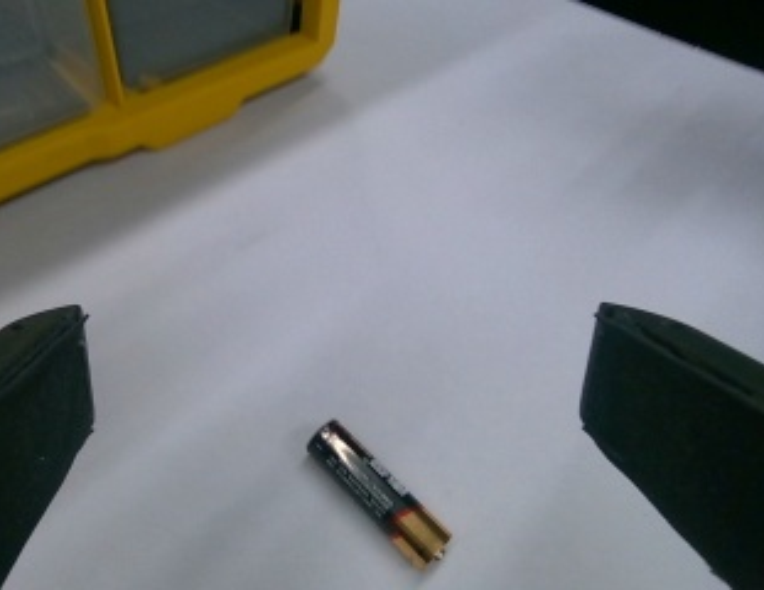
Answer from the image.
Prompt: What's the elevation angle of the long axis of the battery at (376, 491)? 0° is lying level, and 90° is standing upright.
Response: 2 degrees.

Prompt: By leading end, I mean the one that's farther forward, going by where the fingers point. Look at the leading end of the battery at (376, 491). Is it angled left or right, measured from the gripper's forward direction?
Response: Left.

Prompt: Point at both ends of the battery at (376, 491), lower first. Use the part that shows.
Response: (441, 558) and (318, 431)

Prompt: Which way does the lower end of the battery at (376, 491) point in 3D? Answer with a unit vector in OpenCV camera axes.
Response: [0.73, 0.60, -0.33]

